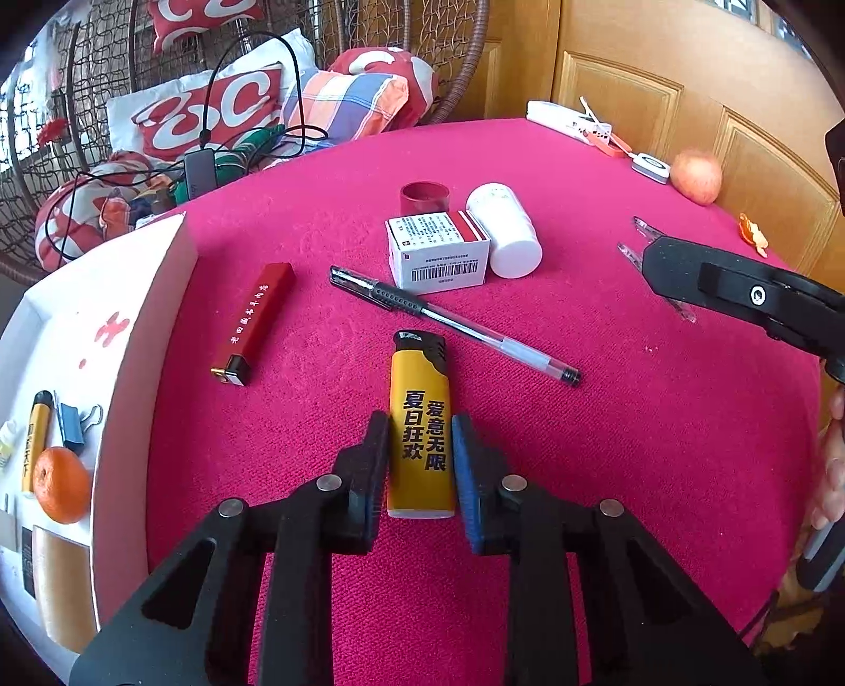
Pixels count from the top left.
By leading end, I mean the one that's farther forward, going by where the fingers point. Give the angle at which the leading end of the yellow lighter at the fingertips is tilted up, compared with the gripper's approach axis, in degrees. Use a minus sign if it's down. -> 38
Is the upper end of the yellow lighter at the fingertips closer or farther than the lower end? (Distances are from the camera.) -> Farther
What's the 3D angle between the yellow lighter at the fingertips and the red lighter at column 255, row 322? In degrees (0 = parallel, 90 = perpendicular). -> 5 degrees
